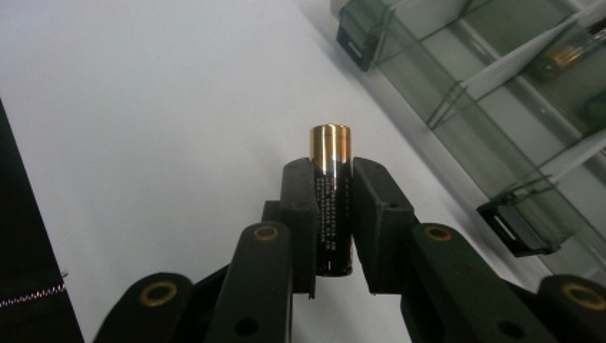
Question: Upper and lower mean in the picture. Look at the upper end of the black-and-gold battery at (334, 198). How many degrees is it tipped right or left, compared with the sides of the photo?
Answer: left by 3 degrees

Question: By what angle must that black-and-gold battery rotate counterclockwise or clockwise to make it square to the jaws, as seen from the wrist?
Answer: turn it clockwise by 3 degrees

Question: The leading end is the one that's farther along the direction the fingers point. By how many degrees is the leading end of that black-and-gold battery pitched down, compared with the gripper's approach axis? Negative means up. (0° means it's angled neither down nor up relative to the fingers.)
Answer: -64

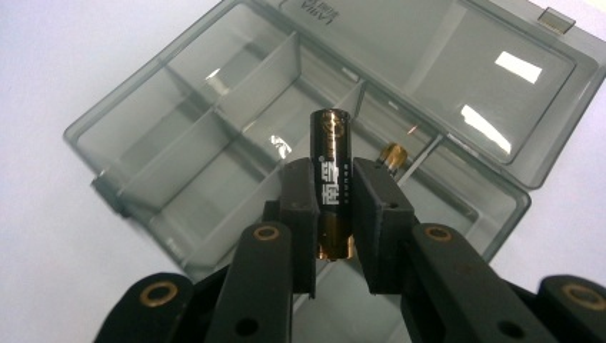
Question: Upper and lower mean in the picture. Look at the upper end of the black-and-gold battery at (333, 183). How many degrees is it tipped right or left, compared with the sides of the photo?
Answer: left by 3 degrees

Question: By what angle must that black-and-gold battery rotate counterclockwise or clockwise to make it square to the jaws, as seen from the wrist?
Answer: turn it clockwise by 3 degrees

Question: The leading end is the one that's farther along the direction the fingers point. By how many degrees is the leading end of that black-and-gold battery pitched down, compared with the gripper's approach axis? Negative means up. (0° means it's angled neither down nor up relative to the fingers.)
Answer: -71

